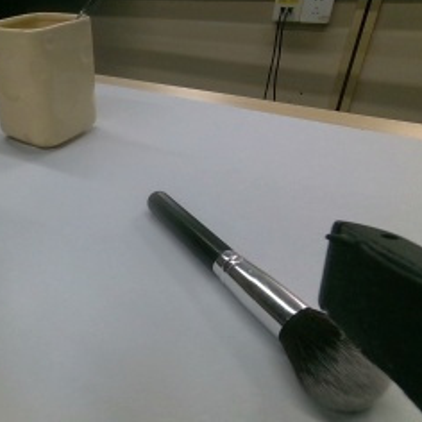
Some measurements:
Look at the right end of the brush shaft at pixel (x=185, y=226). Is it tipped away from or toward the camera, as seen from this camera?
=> Toward the camera.
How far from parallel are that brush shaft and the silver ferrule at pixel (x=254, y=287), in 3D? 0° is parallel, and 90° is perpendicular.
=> 2 degrees.
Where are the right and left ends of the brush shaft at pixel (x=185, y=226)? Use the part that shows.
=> (x=220, y=258) and (x=151, y=195)
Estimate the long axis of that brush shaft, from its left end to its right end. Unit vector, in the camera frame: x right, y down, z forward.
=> [0.60, 0.49, -0.64]
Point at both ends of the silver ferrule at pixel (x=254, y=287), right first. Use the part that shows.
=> (x=292, y=321) and (x=219, y=256)
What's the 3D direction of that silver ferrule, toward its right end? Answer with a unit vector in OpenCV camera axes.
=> [0.58, 0.47, -0.66]
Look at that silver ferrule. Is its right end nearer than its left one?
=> Yep.
